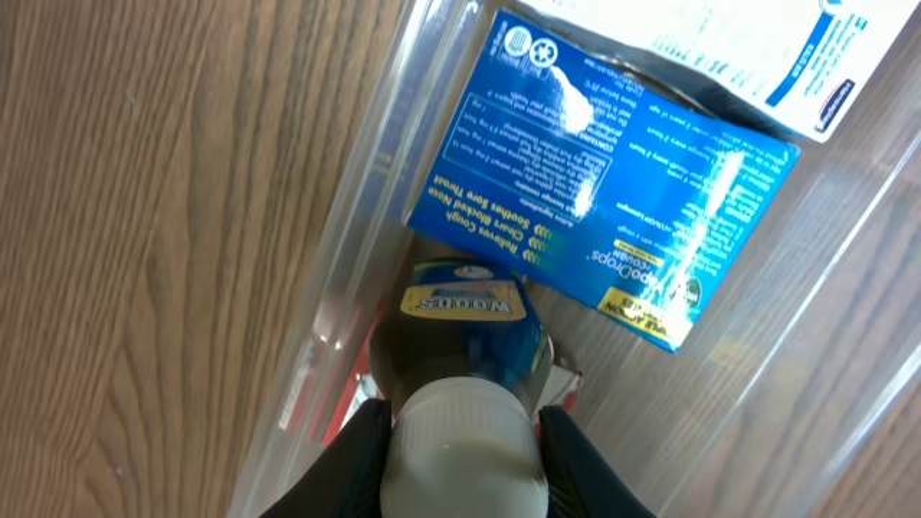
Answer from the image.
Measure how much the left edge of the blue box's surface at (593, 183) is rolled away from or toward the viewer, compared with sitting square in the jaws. 7 deg away from the viewer
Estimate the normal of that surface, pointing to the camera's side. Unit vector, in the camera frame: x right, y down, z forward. (-0.13, 0.24, -0.96)
